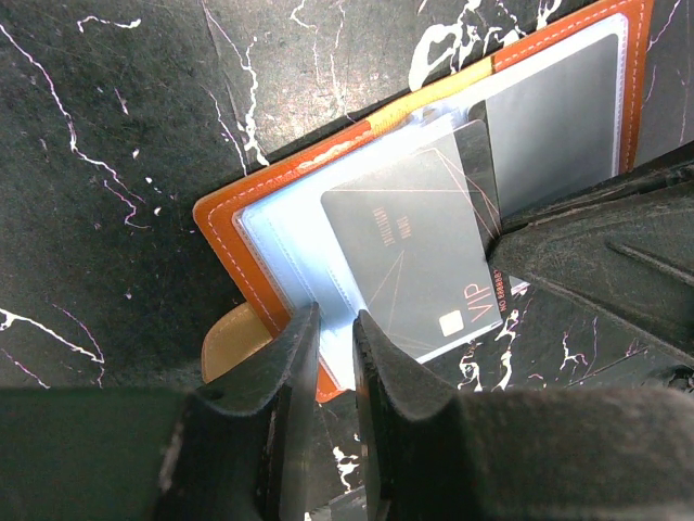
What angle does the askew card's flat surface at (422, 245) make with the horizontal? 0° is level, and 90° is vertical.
4 degrees

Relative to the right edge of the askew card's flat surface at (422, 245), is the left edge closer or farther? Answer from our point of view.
closer

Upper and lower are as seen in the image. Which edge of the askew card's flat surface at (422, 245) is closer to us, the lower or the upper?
upper

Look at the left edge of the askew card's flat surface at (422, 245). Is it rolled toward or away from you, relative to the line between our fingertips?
toward

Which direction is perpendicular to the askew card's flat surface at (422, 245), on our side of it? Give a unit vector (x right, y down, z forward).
x=0.31, y=0.47, z=-0.83

